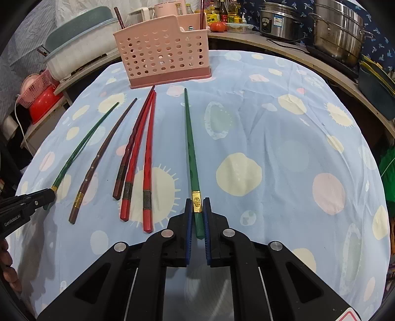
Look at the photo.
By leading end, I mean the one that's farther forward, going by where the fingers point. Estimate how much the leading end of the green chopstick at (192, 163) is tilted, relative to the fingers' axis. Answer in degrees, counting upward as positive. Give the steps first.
Ends: upper (185, 88); lower (201, 239)
Axis, lower to upper (right, down, forward): [-0.10, -0.77, 0.63]
Fingers: [0.01, -0.22, 0.98]
Result: 38
